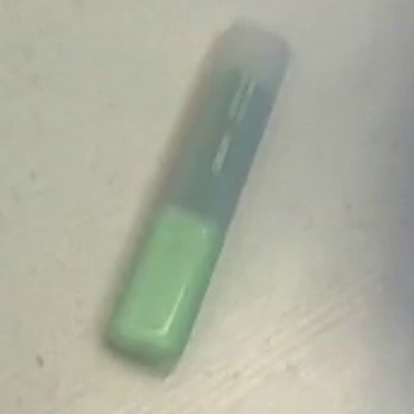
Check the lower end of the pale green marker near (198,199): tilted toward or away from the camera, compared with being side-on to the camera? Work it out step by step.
Ends: lower (137,360); upper (262,29)
Axis, upper to lower (right, down, forward): x=-0.32, y=0.81, z=-0.49
Result: toward the camera
